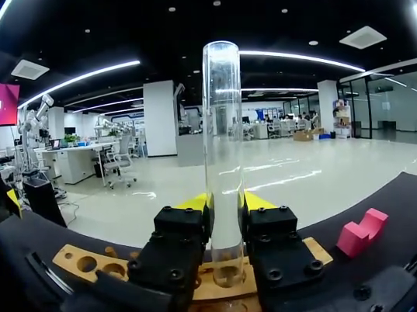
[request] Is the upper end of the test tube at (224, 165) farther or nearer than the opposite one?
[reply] nearer
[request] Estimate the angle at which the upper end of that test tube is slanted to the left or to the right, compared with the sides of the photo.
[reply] 2 deg left
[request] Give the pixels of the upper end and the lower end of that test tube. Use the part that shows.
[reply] (221, 41) and (230, 286)
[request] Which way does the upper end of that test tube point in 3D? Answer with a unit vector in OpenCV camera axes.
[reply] (-0.03, -1.00, -0.07)
